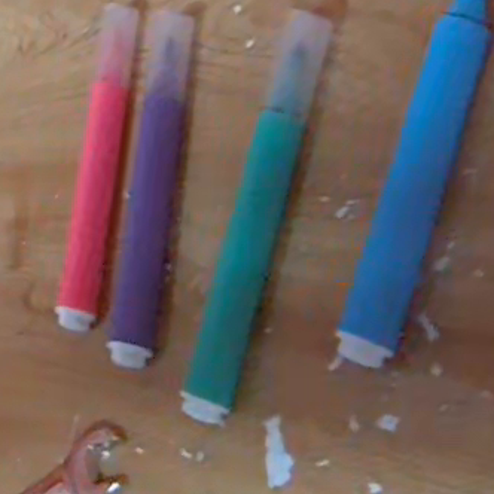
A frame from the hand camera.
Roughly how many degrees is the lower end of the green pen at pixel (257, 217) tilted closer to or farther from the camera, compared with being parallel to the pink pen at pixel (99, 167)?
9 deg farther
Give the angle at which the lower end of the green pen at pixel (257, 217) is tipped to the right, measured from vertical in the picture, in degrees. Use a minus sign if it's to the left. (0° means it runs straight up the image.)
-15
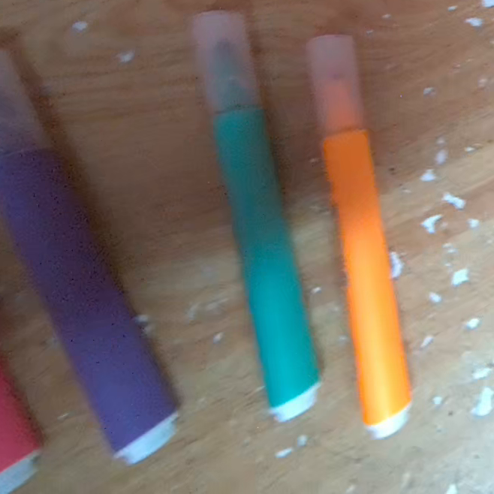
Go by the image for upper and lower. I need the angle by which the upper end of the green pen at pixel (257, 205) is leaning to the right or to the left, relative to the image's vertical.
12 deg left
